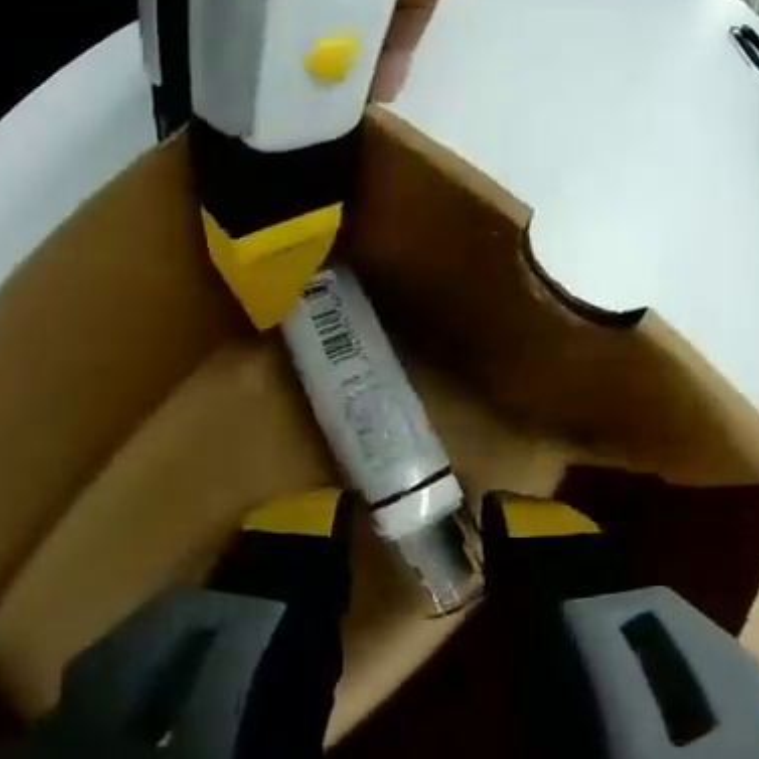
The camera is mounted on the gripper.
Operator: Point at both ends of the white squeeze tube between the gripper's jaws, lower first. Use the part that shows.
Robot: (463,607) and (315,273)
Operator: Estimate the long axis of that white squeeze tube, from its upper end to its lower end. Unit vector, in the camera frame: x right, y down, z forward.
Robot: [0.39, 0.91, -0.15]
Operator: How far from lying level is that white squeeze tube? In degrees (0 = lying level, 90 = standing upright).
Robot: 1°
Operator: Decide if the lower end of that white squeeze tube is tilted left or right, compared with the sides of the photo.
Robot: right
